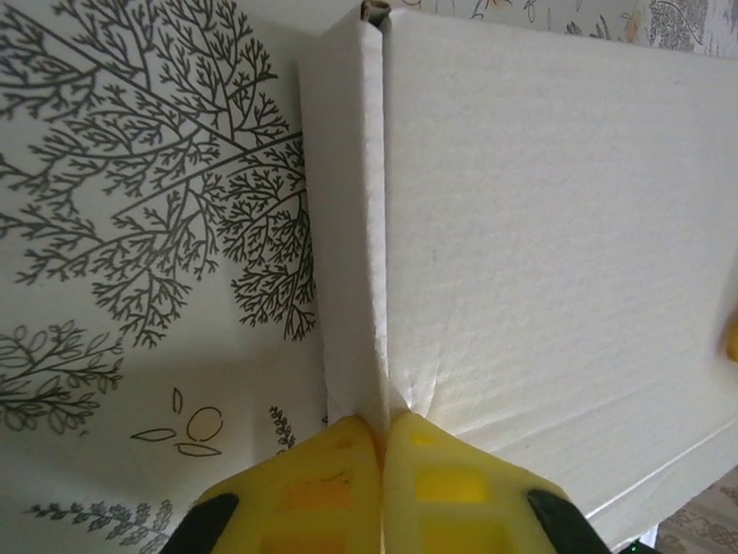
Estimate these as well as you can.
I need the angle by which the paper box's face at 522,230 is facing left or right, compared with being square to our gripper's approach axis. 35° right.
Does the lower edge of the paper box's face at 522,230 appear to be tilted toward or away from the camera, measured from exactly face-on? Away from the camera.
